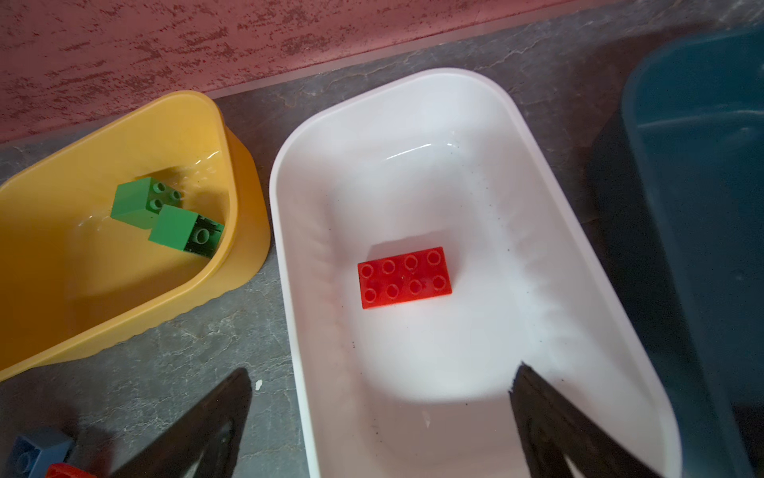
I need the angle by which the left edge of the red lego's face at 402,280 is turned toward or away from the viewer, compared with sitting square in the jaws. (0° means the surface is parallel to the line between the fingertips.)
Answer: 11° away from the viewer
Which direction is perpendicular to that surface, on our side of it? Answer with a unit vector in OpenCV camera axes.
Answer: x=-0.16, y=-0.22, z=-0.96
